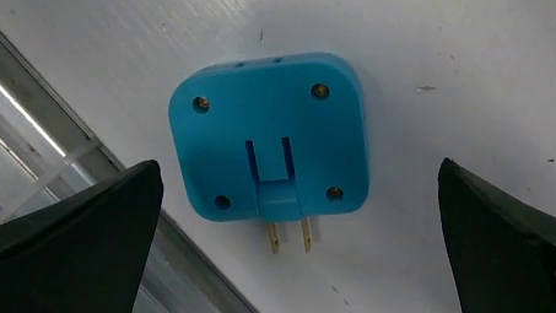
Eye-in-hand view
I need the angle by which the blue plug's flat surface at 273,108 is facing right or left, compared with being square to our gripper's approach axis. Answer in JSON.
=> {"direction": "left", "degrees": 7}
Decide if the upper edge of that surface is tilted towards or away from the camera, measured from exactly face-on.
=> Towards
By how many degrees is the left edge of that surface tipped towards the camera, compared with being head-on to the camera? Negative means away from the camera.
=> -12
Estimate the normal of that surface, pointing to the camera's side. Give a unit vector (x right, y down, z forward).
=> (-0.18, 0.38, -0.91)
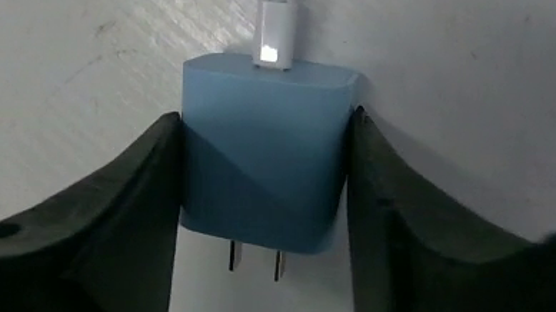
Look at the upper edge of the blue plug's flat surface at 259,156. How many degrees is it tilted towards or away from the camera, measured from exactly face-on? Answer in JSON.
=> {"direction": "towards", "degrees": 19}
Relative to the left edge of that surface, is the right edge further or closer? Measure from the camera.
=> Closer
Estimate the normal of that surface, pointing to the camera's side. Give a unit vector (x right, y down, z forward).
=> (-0.20, 0.32, -0.93)
